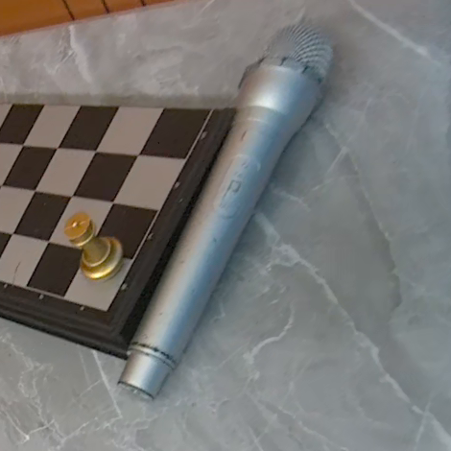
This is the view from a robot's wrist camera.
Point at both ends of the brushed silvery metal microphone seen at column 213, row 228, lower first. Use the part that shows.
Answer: column 134, row 391 and column 311, row 26
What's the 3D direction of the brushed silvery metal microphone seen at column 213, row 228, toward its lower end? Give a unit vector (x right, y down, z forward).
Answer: (-0.37, 0.84, -0.39)
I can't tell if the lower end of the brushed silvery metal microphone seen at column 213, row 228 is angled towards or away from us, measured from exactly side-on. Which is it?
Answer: Towards.
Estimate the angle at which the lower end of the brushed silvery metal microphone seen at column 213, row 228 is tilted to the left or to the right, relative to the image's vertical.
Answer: Left by 26 degrees.
